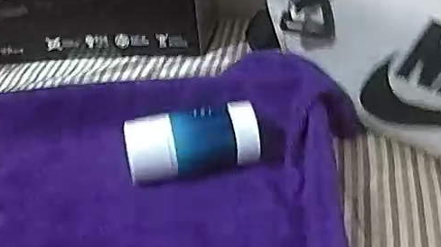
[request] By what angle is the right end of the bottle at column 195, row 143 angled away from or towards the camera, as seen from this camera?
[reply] Away from the camera by 5°.
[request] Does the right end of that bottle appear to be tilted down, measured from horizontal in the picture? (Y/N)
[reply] N
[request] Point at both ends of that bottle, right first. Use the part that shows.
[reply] column 266, row 129 and column 125, row 159
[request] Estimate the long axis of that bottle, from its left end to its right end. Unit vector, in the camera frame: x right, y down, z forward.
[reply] [0.97, -0.20, 0.13]
